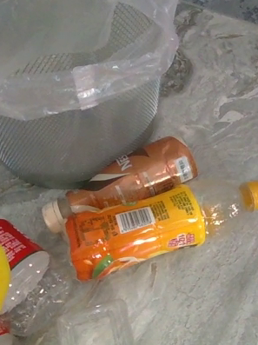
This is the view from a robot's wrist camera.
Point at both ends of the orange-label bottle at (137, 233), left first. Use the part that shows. (70, 256) and (201, 211)
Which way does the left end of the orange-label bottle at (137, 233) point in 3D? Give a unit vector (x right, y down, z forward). [-0.95, 0.27, -0.14]
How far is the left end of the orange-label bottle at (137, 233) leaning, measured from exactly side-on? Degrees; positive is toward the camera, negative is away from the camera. 7
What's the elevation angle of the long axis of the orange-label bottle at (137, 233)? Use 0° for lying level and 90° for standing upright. 1 degree.
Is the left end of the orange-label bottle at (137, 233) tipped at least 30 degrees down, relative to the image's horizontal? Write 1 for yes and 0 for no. 0
